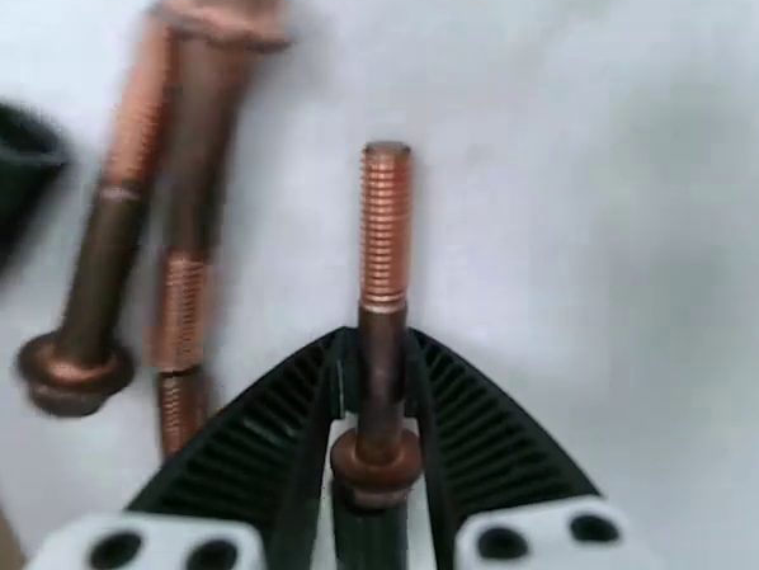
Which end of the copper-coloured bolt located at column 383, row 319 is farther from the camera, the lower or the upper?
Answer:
lower
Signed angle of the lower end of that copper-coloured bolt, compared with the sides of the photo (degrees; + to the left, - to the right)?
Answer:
2
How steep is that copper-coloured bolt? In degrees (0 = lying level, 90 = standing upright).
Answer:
7°
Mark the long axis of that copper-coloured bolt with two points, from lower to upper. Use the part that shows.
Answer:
column 375, row 508 and column 391, row 142
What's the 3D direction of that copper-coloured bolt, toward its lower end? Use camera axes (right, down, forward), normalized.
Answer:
[-0.04, 0.93, 0.36]
